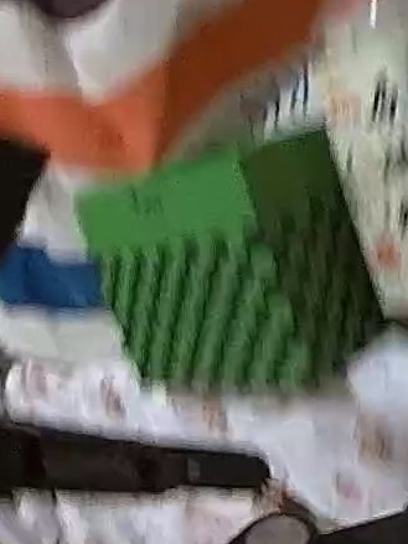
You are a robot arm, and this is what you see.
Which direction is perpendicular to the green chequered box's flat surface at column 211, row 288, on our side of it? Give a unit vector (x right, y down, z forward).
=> (-0.68, 0.37, -0.63)
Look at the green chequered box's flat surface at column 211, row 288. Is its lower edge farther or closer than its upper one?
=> Farther.
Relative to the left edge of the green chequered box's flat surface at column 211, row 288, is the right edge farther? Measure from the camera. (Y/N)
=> N
